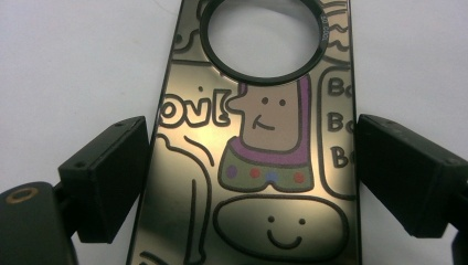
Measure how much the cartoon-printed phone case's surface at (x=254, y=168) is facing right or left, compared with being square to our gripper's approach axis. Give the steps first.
Normal (right, down, forward): (-0.03, -0.32, -0.95)
Fingers: (-0.01, -0.31, 0.95)
Result: 3° left
